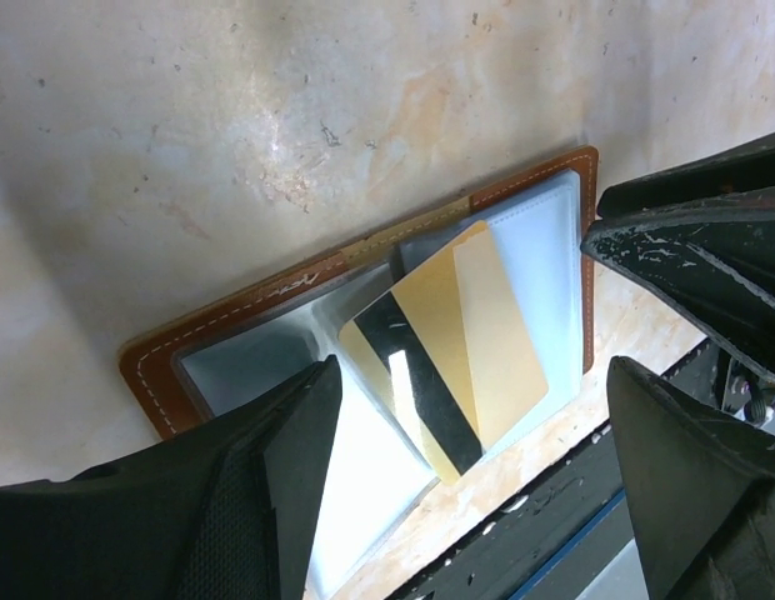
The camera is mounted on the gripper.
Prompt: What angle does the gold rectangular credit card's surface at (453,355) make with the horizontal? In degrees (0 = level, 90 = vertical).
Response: 4 degrees

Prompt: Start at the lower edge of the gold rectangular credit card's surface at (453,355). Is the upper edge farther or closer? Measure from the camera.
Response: closer

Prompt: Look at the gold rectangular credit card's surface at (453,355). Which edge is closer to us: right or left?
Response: left

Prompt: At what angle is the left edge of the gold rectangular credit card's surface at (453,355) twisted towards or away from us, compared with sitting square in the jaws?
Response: towards by 38 degrees

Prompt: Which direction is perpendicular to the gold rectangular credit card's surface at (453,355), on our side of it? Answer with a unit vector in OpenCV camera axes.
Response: x=0.49, y=0.32, z=-0.81

